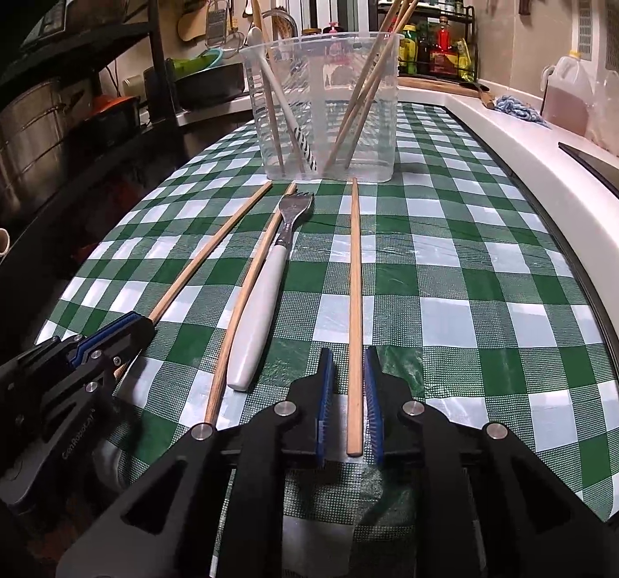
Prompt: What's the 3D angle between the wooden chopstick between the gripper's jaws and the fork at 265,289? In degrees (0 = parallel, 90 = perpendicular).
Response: 2°

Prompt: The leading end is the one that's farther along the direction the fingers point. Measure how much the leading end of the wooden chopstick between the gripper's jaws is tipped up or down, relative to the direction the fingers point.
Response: 33° up

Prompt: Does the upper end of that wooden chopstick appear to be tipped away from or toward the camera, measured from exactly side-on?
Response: Away from the camera

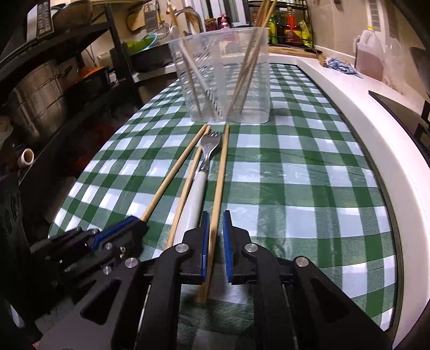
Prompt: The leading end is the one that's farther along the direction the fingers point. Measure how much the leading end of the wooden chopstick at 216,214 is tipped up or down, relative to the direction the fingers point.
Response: 35° up

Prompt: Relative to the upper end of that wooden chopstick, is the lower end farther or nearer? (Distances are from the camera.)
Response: Nearer

